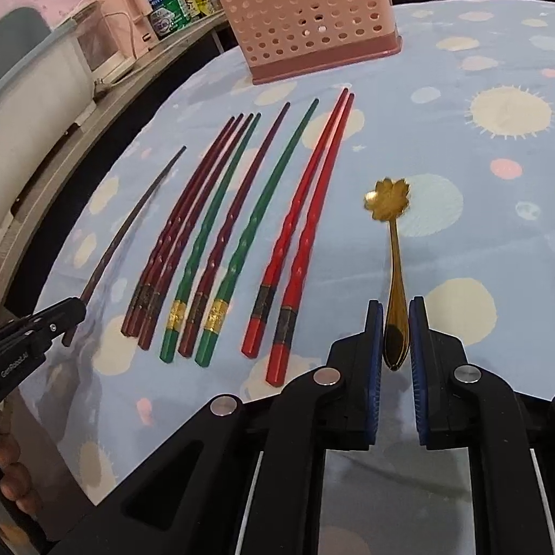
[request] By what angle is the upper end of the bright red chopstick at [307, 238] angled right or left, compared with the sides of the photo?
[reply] 15° right.
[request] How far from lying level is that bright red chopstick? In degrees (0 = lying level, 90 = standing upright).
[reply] 0°.
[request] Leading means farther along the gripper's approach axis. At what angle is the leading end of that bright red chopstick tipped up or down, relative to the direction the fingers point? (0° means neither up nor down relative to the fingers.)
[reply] 38° up.
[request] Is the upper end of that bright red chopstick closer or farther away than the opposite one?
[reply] Farther away.
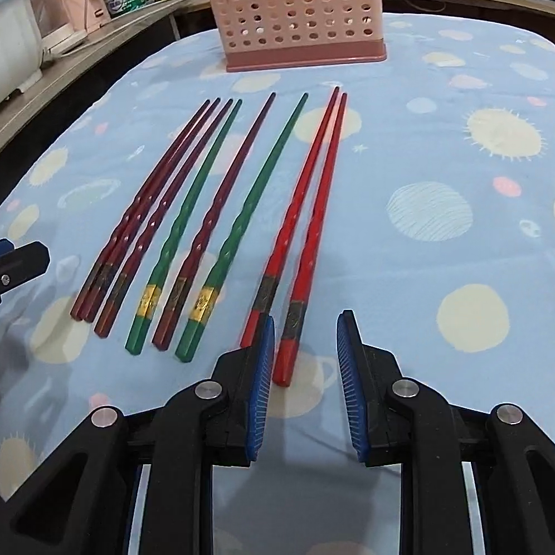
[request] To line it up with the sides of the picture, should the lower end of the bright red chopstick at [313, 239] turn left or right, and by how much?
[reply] Turn it 13° right.
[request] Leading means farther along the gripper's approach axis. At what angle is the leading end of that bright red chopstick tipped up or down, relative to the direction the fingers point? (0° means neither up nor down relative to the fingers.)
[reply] 37° up.
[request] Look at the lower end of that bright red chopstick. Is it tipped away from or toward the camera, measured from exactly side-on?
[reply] Toward the camera.
